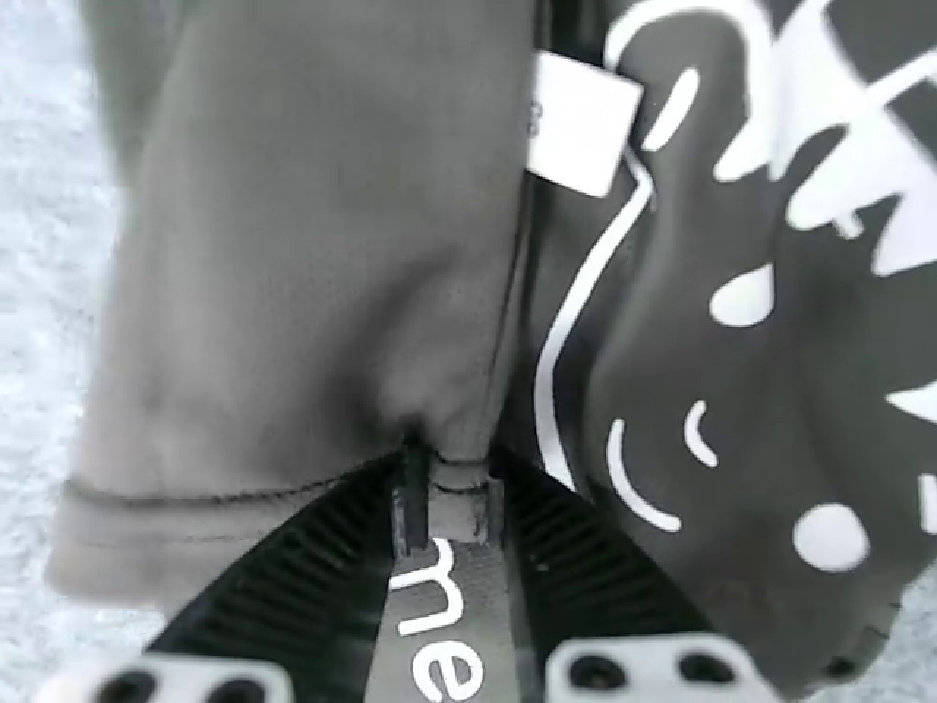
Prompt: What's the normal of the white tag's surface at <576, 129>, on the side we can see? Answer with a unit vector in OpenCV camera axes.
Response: x=0.04, y=0.42, z=-0.91

